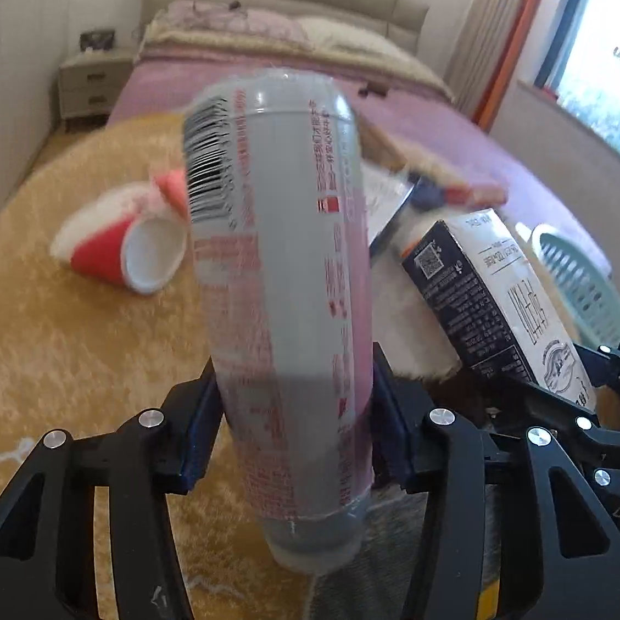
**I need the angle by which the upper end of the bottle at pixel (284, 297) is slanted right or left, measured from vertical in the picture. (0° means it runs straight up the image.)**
left by 7 deg

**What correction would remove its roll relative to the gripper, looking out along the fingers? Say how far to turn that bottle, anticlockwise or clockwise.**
turn it clockwise by 7 deg

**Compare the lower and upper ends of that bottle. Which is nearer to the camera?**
upper

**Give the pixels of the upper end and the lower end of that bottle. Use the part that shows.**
(258, 73) and (315, 519)

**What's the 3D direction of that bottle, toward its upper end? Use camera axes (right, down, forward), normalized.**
(-0.11, -0.97, -0.21)

